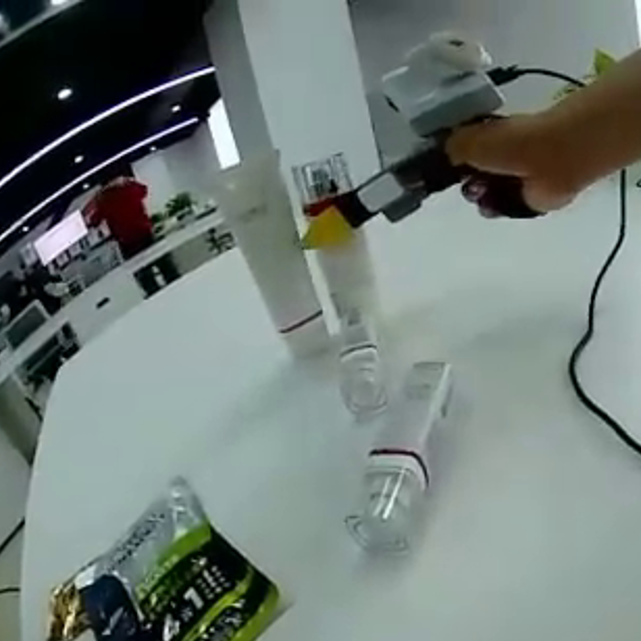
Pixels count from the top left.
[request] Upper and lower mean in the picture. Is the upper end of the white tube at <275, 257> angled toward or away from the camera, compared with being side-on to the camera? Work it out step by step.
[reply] Ends: upper <240, 161>; lower <314, 354>
Axis, lower to upper (right, down, forward): x=-0.35, y=-0.87, z=-0.34
Result: toward the camera
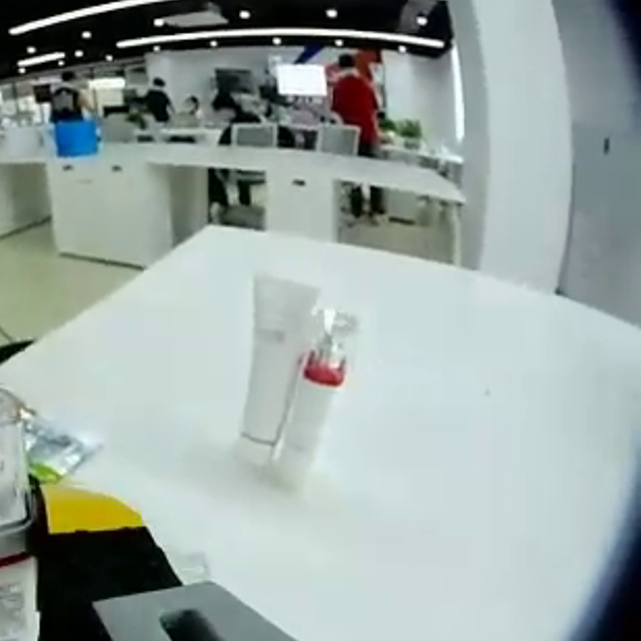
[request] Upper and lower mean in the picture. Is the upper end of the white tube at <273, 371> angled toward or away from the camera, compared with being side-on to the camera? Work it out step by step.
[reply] Ends: upper <284, 277>; lower <254, 463>
Axis, lower to upper (right, down, forward): x=0.14, y=-0.92, z=-0.36
Result: toward the camera
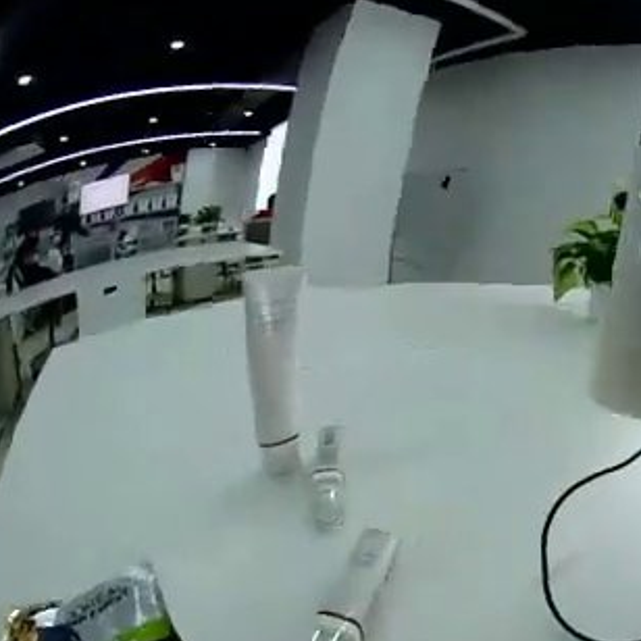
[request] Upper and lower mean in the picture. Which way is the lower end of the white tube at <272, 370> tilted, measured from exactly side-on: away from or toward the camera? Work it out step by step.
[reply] Ends: lower <280, 472>; upper <273, 268>
Axis, upper to lower (right, down, forward): x=-0.01, y=0.98, z=0.21
Result: away from the camera
